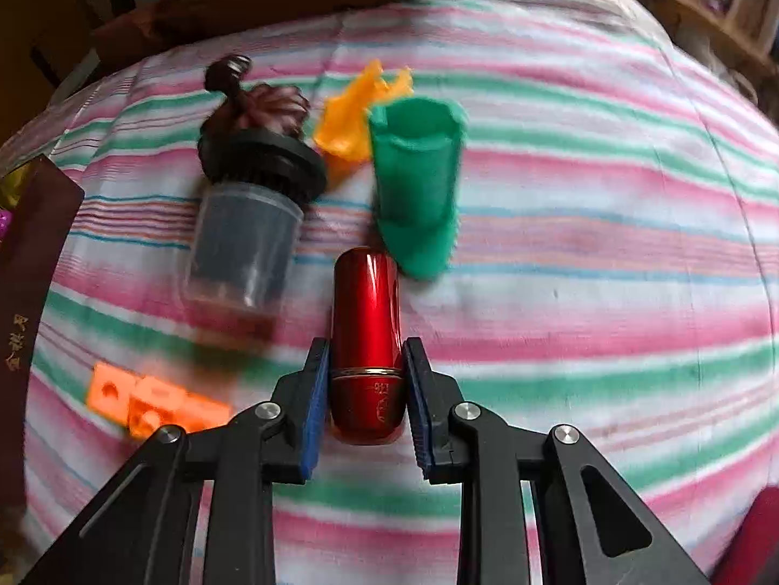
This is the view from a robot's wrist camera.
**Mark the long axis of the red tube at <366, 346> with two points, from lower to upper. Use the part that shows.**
<367, 443> and <364, 247>

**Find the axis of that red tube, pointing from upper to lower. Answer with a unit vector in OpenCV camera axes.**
x=0.04, y=0.93, z=-0.37

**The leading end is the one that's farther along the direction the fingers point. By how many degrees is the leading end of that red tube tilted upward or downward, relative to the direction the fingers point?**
48 degrees up

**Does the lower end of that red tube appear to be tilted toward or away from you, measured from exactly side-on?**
Toward

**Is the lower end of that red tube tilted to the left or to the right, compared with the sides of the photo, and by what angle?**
1 degree right

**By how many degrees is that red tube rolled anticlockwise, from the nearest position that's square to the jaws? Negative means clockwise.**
1

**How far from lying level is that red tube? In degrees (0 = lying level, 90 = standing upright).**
4 degrees

